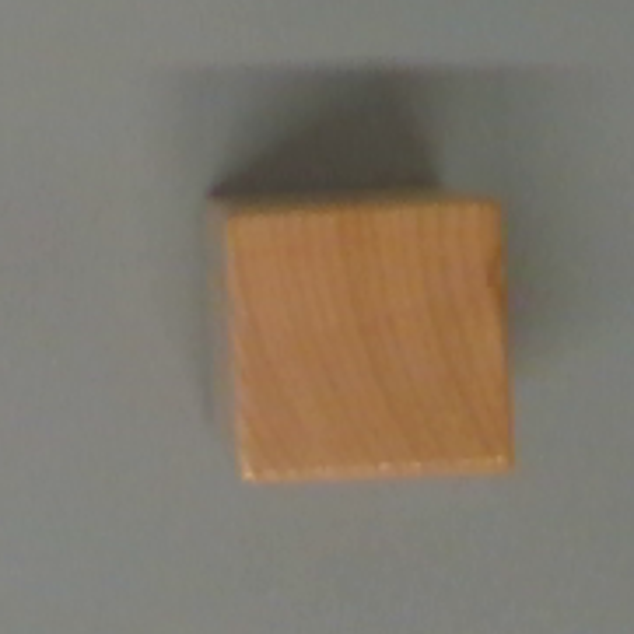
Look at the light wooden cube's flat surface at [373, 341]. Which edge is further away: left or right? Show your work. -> Normal (right, down, forward): x=0.16, y=0.13, z=-0.98
Result: Right
